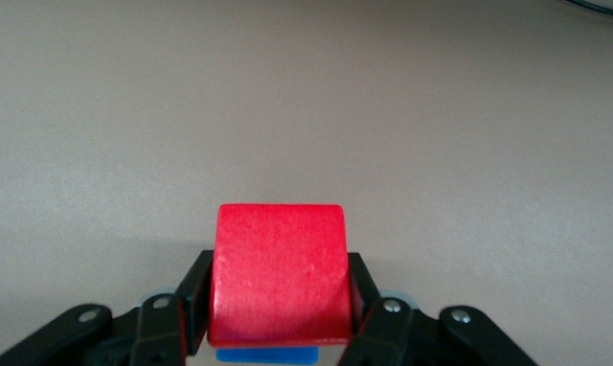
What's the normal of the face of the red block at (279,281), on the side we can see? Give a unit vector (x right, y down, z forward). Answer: [0.09, -0.35, -0.93]
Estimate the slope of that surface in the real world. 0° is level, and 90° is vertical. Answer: 9°
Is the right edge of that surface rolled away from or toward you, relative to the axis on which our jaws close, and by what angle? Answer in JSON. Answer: {"direction": "away", "degrees": 5}
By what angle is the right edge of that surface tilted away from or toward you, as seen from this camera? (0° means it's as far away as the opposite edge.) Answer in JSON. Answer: {"direction": "away", "degrees": 1}
